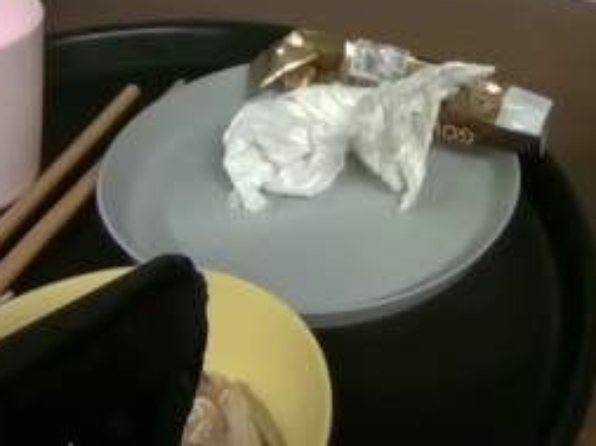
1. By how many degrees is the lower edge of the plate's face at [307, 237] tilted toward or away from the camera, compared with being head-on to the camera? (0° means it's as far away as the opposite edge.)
46 deg toward
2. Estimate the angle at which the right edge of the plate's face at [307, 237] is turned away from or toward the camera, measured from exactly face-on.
2 deg toward
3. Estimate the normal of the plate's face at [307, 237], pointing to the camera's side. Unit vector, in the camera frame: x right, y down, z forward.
(-0.03, -0.74, -0.68)
